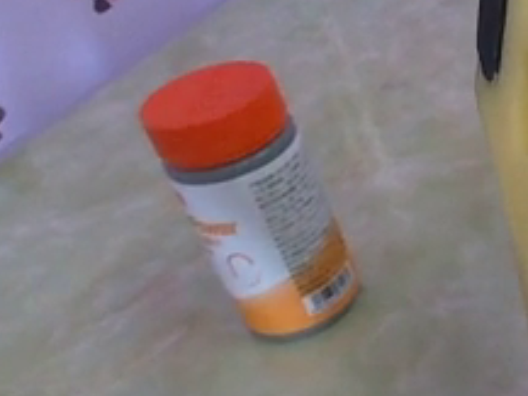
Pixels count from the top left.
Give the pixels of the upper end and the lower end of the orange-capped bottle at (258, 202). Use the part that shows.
(198, 69) and (315, 329)
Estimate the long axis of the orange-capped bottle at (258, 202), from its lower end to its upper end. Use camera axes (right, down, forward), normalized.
[-0.34, -0.83, -0.43]
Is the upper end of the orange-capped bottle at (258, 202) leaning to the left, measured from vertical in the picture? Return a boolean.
True
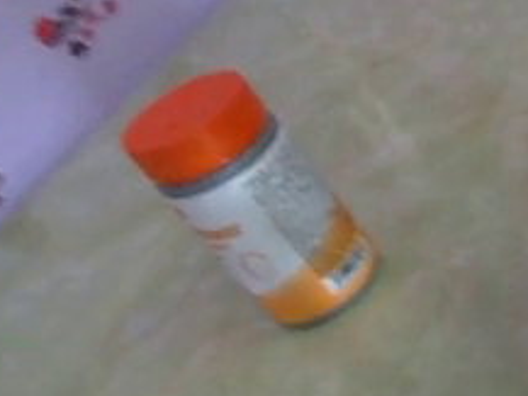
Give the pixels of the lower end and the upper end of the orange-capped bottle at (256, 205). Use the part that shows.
(342, 309) and (166, 93)
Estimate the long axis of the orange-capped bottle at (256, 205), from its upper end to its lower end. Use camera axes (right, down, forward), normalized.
[0.54, 0.73, 0.42]
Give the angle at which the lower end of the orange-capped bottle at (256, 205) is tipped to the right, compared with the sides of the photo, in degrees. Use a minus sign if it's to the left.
39
